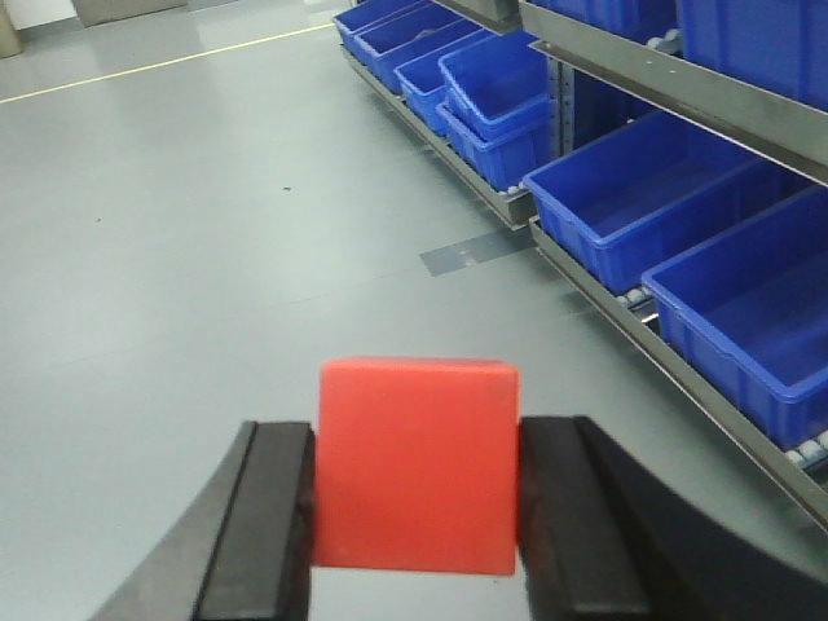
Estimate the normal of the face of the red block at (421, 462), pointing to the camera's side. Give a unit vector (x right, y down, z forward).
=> (0.01, 0.07, -1.00)
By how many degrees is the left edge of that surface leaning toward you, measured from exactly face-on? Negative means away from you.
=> 1
